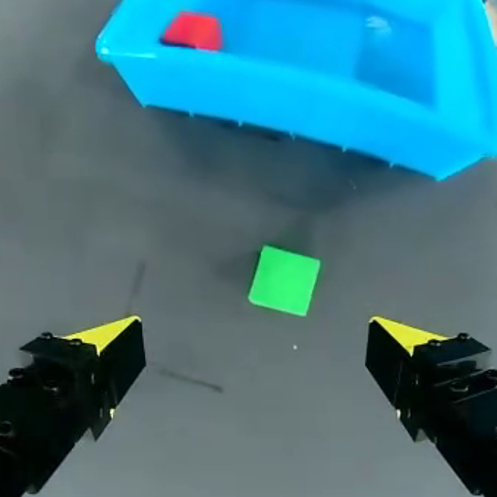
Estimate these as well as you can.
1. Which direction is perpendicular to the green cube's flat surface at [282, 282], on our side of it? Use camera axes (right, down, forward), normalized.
x=-0.01, y=-0.06, z=-1.00
